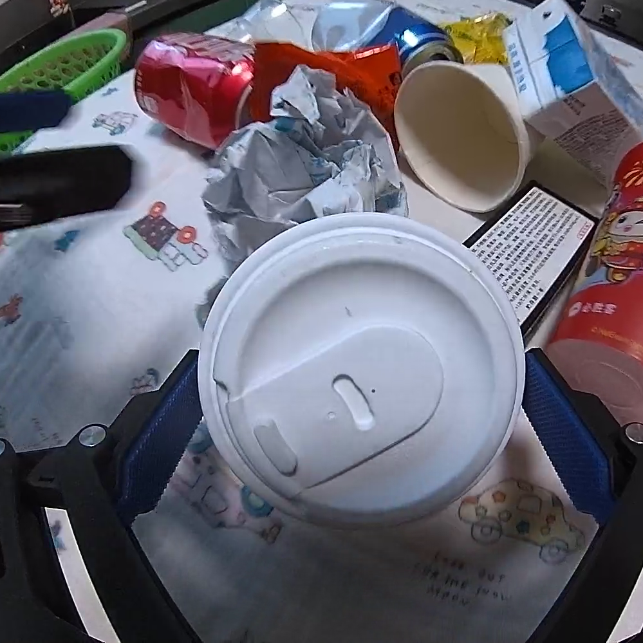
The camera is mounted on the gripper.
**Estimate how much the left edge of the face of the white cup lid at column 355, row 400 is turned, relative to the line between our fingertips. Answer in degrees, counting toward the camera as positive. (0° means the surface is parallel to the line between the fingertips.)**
3

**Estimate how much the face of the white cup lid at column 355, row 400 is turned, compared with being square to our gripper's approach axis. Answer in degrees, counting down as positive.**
-32

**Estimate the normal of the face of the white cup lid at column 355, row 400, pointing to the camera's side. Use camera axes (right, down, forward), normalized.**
[-0.04, -0.11, -0.99]

